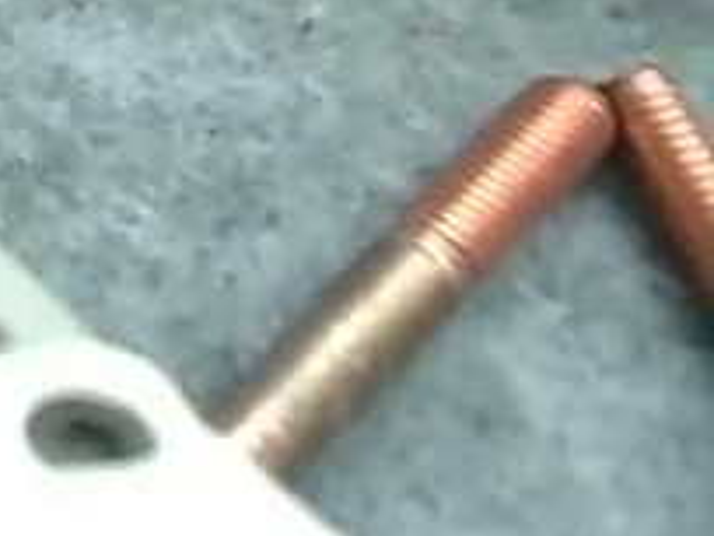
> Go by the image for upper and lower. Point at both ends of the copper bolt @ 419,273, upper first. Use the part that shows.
592,85 and 249,456
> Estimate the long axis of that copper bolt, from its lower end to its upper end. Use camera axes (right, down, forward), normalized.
[0.61, -0.66, 0.43]
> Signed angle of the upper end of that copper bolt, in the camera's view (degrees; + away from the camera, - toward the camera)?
27
